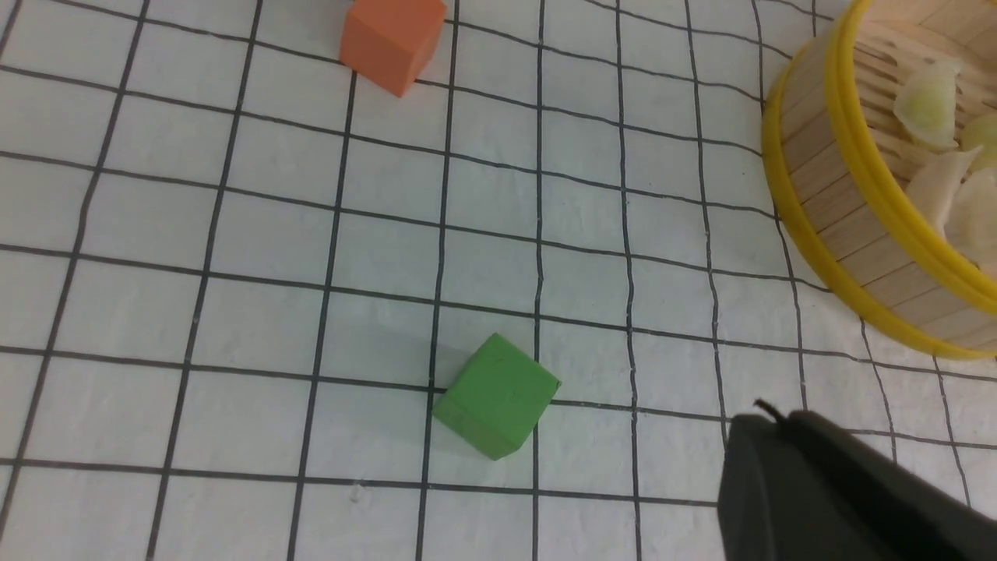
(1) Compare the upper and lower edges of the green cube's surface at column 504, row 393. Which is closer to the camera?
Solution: lower
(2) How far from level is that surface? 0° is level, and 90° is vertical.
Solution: 2°
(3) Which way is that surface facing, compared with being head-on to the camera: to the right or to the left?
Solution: right
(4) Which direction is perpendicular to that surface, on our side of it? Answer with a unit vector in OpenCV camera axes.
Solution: [0.26, -0.37, -0.89]
